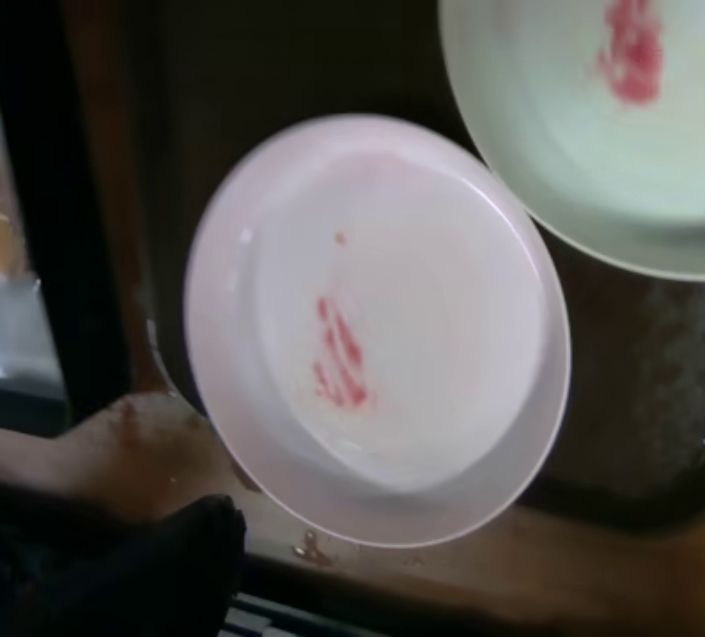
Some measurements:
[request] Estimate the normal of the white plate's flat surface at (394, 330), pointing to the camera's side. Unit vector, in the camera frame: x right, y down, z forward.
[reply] x=-0.53, y=0.23, z=-0.82
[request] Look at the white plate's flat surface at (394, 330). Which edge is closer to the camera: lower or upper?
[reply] upper
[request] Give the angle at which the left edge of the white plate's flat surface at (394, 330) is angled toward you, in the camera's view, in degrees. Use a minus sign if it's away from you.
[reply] -29
